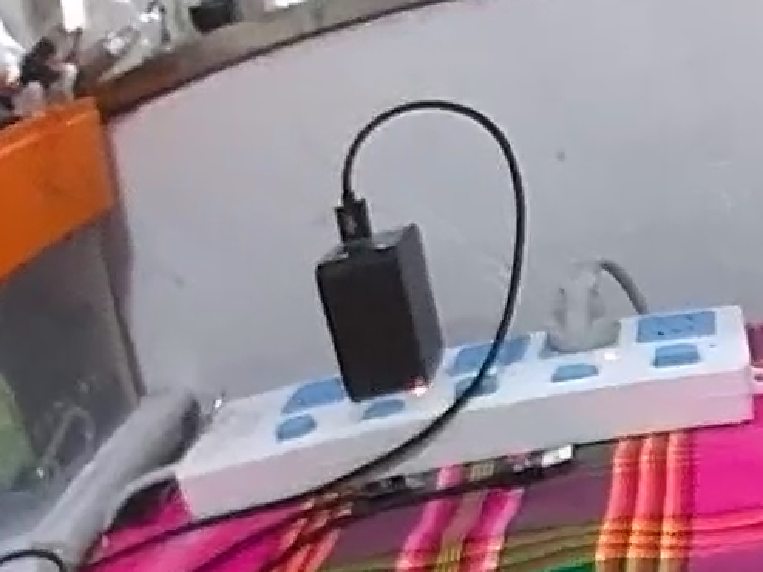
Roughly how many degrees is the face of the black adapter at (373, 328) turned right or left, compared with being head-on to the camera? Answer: 11 deg left
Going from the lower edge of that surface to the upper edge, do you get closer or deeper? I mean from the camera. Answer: Closer
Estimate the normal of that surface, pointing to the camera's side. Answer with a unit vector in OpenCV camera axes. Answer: [-0.18, 0.30, -0.93]
